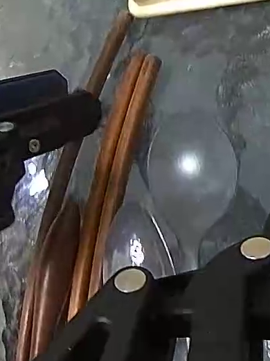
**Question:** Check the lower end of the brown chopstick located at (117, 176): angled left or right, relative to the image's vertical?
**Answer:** Left.

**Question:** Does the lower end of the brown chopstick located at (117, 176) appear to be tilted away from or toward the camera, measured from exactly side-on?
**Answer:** Toward.

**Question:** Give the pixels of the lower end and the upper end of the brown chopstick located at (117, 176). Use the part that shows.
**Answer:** (91, 297) and (157, 57)

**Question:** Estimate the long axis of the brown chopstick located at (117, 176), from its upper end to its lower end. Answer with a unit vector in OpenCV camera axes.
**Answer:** [-0.30, 0.95, -0.13]

